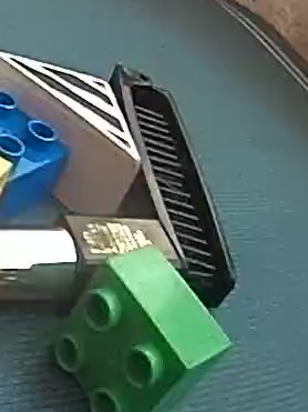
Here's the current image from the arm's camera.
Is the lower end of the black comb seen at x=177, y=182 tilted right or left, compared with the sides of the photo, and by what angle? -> Right by 19°.
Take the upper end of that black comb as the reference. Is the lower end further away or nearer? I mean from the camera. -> Nearer.
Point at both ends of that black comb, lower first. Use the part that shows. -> x=215, y=308 and x=129, y=61
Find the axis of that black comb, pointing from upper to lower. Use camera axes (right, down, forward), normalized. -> x=0.21, y=0.70, z=-0.69
